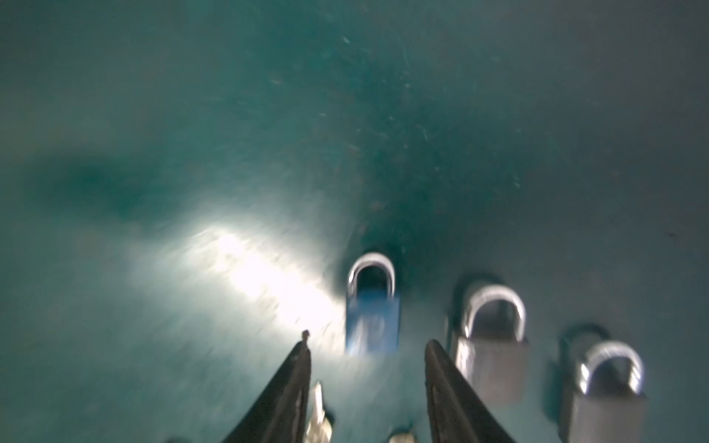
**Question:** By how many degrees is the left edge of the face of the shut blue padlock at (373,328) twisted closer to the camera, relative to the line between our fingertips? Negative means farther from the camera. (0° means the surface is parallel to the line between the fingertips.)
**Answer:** -1

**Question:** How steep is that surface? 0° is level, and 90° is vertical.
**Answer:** 4°

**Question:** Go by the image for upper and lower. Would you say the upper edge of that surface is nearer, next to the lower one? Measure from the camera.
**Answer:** yes

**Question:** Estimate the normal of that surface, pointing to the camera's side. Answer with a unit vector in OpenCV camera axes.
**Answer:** x=-0.05, y=0.17, z=-0.98

